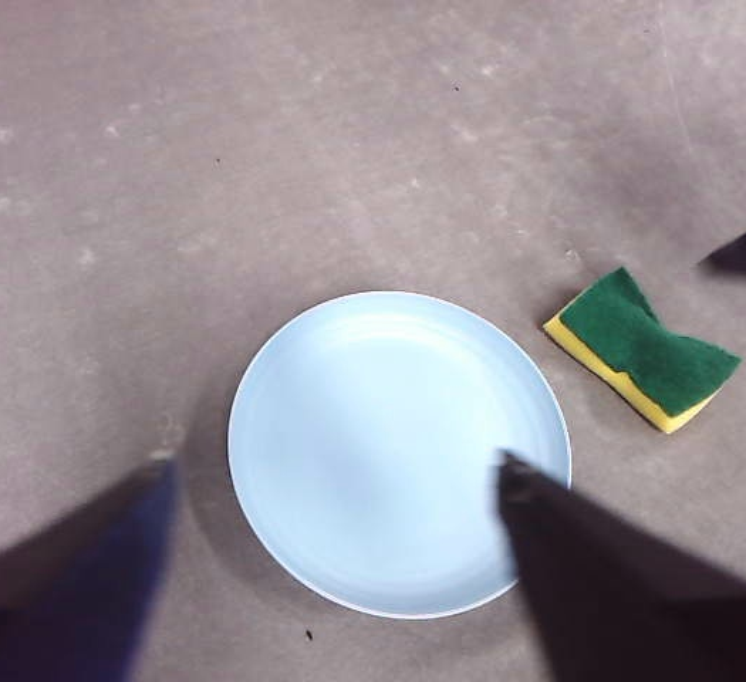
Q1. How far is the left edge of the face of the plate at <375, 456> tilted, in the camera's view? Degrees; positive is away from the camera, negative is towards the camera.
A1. -8

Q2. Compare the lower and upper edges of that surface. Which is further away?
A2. The upper edge

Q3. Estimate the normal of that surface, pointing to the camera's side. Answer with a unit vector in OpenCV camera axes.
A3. (0.12, -0.49, -0.86)

